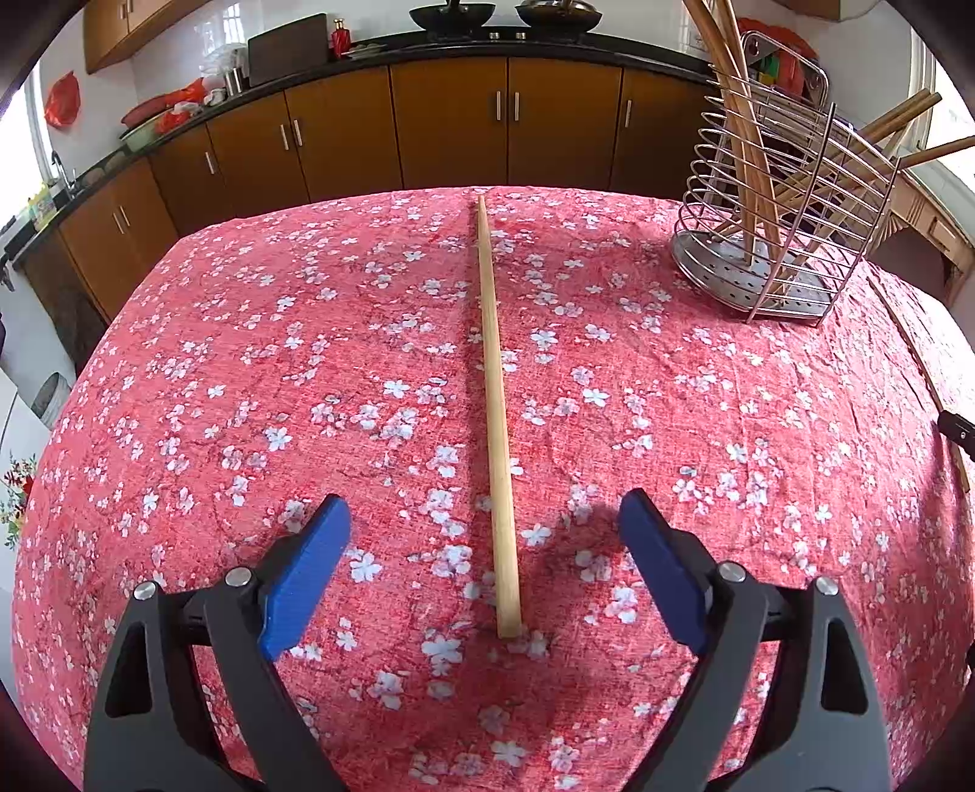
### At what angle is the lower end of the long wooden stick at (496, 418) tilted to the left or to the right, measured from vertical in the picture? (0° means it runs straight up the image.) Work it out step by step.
Ends: lower (509, 638); upper (481, 196)
Result: Right by 4 deg.

